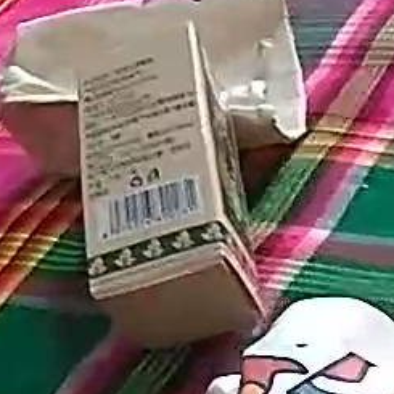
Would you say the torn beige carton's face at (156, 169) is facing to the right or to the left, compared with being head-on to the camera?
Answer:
Left
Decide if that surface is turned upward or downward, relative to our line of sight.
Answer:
Up
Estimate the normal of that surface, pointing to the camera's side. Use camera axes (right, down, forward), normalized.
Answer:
(-0.30, -0.53, -0.80)
